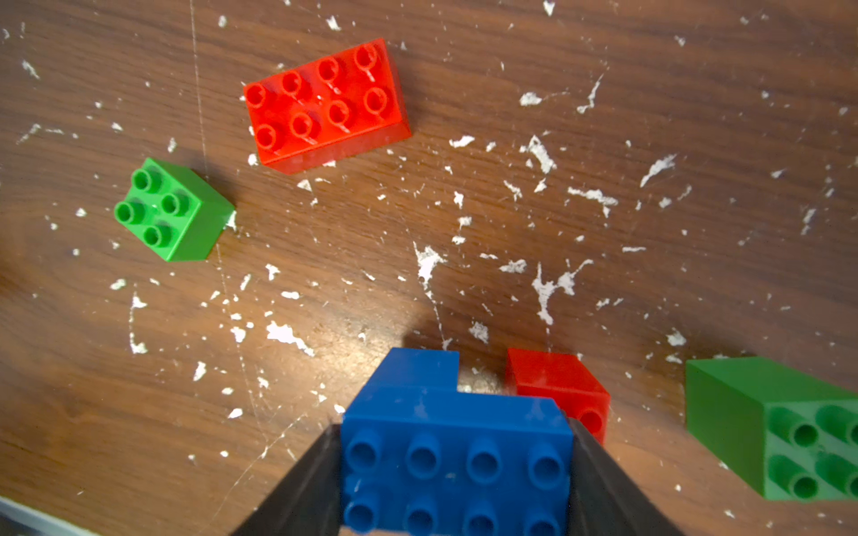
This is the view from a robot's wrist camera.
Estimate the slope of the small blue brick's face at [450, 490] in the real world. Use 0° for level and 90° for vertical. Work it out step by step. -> Normal (right, down, forward): (-0.13, -0.03, -0.99)
Up: (-0.15, 0.06, -0.99)
Result: 6 degrees
